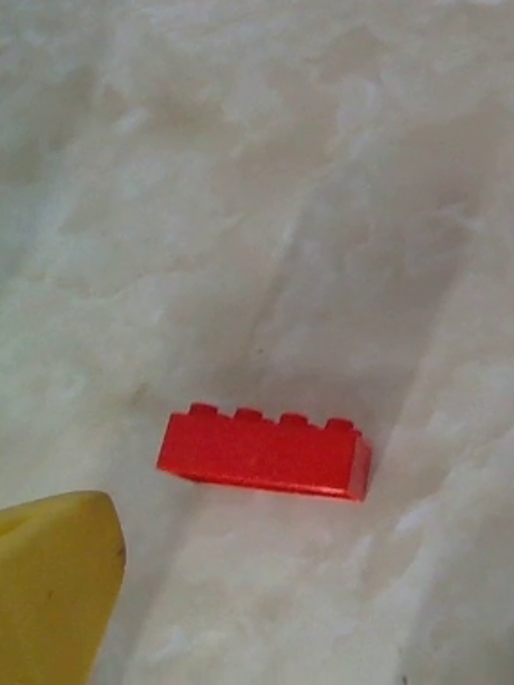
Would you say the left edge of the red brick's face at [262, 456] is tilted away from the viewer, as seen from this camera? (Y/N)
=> Y
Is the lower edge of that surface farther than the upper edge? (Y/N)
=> N
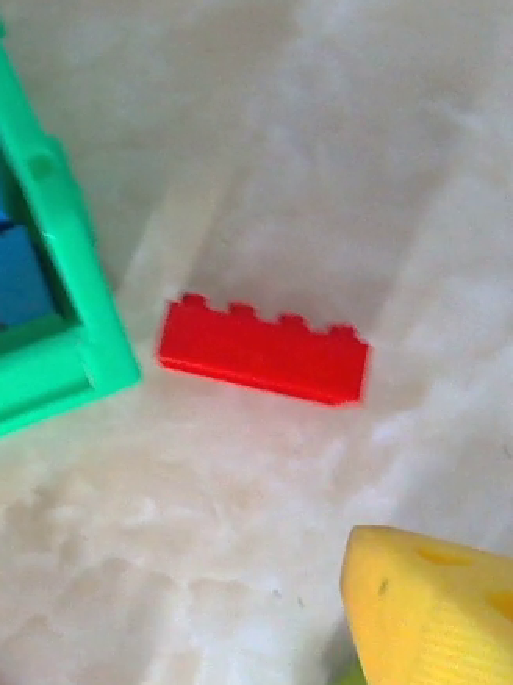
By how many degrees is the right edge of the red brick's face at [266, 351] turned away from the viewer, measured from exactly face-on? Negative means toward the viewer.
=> 9
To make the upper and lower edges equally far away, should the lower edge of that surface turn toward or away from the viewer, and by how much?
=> Turn it 8 degrees away from the viewer
